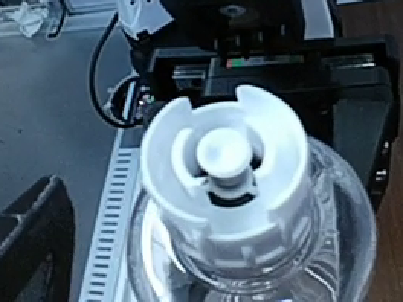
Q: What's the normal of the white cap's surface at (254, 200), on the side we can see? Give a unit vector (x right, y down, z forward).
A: (-0.14, -0.16, -0.98)
